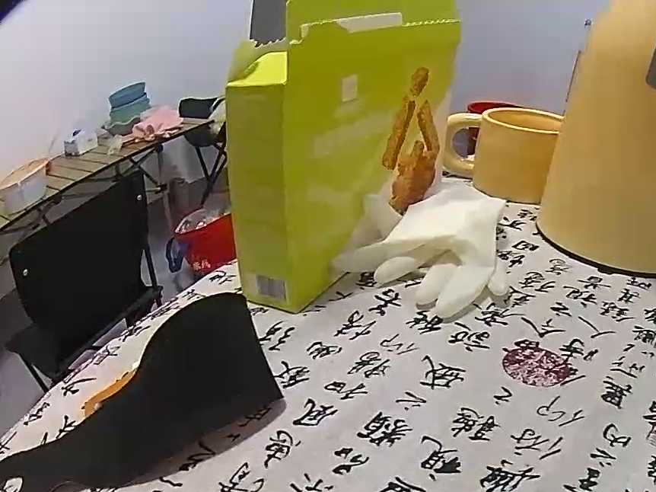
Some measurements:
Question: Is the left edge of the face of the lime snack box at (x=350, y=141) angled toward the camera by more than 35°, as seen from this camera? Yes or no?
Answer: Yes

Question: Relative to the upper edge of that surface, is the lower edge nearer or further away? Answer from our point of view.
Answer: Further away

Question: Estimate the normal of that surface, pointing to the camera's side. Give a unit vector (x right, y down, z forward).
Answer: (0.81, 0.18, -0.55)

